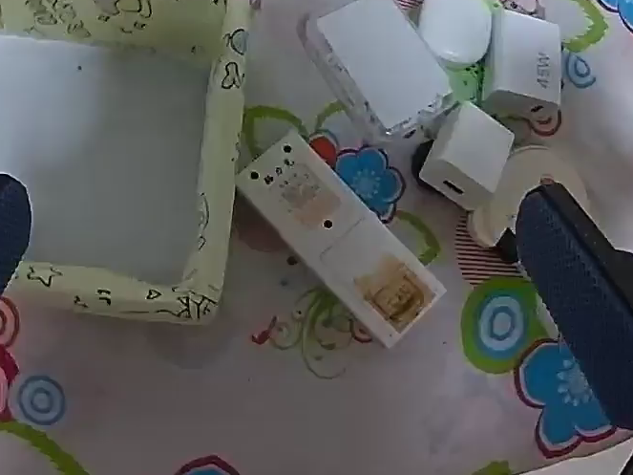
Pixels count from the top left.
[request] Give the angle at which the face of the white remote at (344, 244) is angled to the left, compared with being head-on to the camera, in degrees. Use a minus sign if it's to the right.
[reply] -12
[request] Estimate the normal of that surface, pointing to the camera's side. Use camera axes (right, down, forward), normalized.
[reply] (0.16, -0.16, -0.97)
